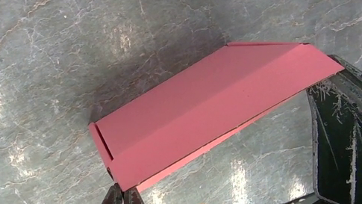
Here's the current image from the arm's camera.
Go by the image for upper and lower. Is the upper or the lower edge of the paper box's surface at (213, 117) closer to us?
The lower edge.
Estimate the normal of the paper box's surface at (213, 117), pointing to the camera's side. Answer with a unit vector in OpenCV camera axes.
(-0.16, -0.66, -0.73)
